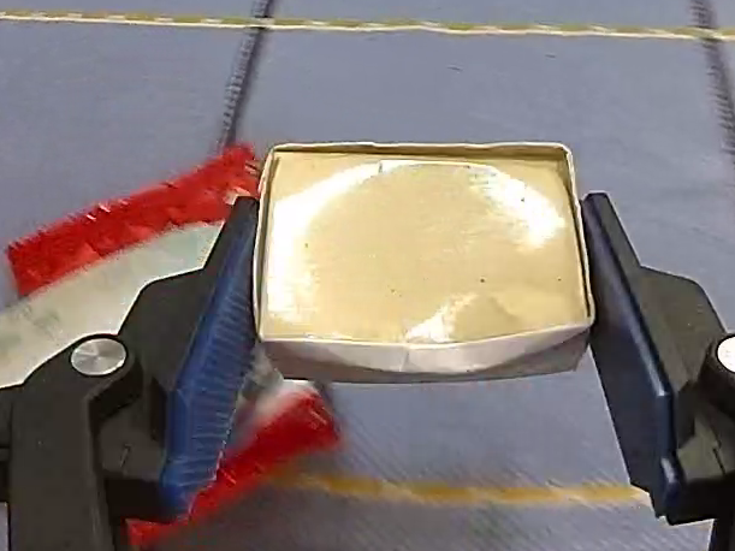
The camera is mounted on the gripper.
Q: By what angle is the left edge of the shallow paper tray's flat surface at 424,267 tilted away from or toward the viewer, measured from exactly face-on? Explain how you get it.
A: Normal (right, down, forward): x=-0.08, y=-0.46, z=-0.89
Result: 1 degree away.
